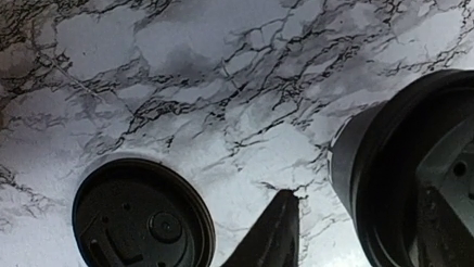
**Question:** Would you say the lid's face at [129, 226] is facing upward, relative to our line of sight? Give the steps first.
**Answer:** Normal (right, down, forward): (-0.04, 0.07, -1.00)
Result: no

